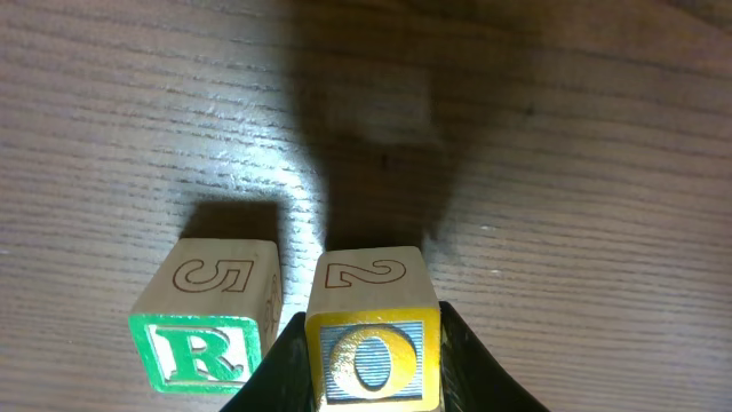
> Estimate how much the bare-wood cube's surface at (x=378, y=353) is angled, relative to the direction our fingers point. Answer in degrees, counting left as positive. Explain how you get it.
Normal (right, down, forward): [0.05, 0.26, -0.96]
Fingers: [0.00, -0.42, 0.91]
Result: -3
